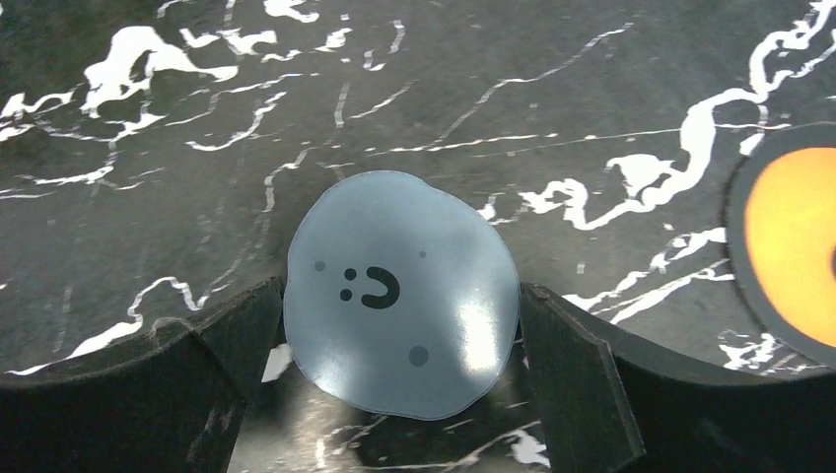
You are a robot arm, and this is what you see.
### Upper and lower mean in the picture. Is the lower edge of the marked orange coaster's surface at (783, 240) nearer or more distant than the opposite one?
nearer

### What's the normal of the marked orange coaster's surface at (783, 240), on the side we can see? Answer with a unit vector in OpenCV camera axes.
x=0.01, y=-0.12, z=-0.99

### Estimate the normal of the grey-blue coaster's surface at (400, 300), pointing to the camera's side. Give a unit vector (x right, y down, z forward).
x=-0.04, y=-0.11, z=-0.99

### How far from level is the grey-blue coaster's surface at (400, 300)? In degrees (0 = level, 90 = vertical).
2°

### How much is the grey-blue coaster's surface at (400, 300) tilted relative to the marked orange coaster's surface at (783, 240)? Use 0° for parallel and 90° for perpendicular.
3°

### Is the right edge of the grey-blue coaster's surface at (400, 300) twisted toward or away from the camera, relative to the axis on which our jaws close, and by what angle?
toward the camera by 3°

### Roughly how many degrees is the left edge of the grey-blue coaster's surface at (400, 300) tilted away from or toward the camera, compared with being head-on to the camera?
away from the camera by 4°

